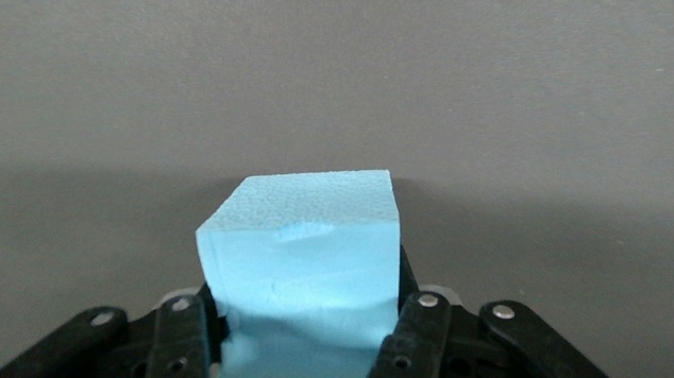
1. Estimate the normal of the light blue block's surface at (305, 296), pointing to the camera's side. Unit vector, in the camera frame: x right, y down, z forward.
x=-0.01, y=0.35, z=-0.94
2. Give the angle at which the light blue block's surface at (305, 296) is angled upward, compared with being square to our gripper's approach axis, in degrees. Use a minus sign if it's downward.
-7
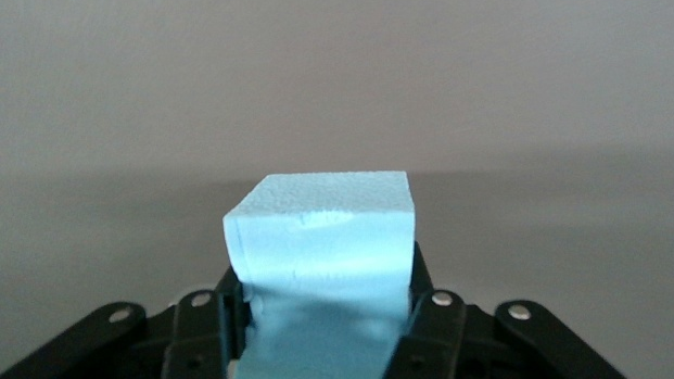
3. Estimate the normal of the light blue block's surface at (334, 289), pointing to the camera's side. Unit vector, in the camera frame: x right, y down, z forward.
x=-0.07, y=0.22, z=-0.97
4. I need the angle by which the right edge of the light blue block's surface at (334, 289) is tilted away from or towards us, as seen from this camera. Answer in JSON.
{"direction": "towards", "degrees": 5}
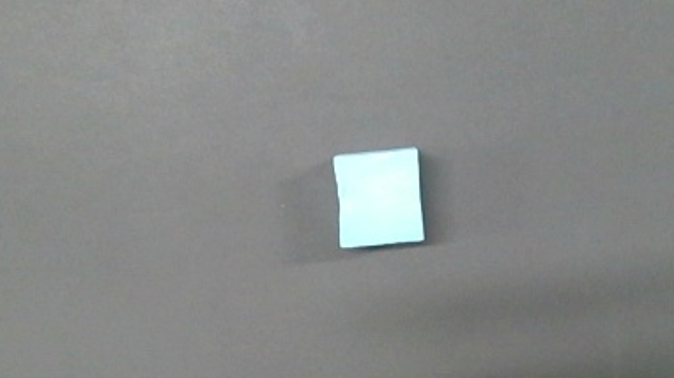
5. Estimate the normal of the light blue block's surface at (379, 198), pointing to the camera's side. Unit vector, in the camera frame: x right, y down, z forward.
x=-0.12, y=0.06, z=-0.99
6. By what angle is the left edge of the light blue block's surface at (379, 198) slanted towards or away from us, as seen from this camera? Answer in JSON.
{"direction": "away", "degrees": 3}
